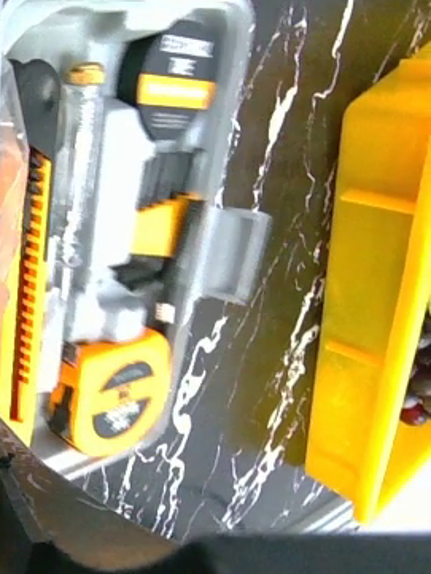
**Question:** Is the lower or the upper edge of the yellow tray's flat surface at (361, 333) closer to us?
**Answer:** Upper

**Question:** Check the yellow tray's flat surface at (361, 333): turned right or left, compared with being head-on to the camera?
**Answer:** Left

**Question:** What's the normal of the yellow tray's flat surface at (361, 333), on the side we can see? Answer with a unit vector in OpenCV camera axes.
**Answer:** x=-0.76, y=0.43, z=-0.49

